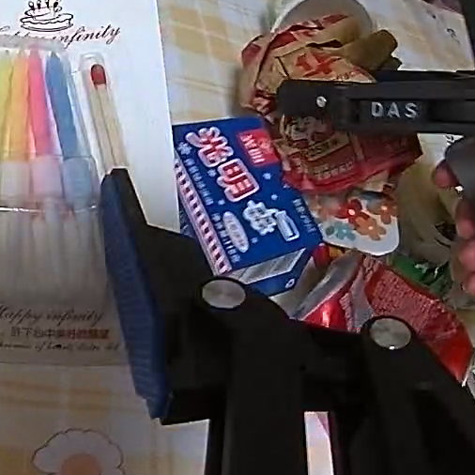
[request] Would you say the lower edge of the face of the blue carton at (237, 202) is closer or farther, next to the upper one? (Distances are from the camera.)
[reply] Closer
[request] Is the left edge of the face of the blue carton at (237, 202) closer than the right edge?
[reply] Yes
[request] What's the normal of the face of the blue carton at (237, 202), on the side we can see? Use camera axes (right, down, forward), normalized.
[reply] [0.52, -0.45, -0.72]
